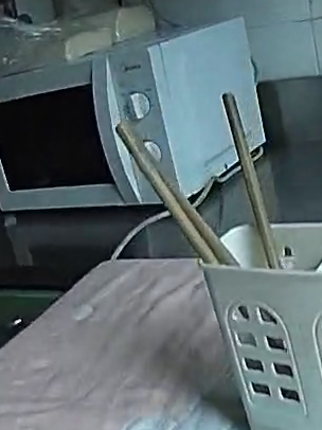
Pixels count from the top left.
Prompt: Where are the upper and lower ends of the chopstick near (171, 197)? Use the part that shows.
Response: (117, 123) and (227, 270)

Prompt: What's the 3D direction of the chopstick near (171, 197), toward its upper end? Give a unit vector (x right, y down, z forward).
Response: x=-0.61, y=-0.78, z=-0.15

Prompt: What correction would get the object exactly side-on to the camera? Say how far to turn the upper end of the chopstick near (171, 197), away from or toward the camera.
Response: turn it away from the camera by 8°

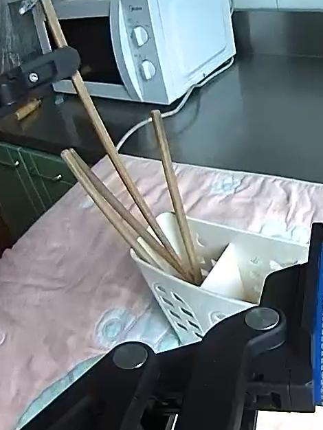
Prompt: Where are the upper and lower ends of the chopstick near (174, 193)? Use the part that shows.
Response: (155, 110) and (198, 275)

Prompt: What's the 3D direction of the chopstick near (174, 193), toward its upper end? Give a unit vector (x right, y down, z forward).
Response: x=-0.26, y=-0.94, z=-0.22

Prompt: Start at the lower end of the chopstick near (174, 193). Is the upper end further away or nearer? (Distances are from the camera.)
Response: nearer

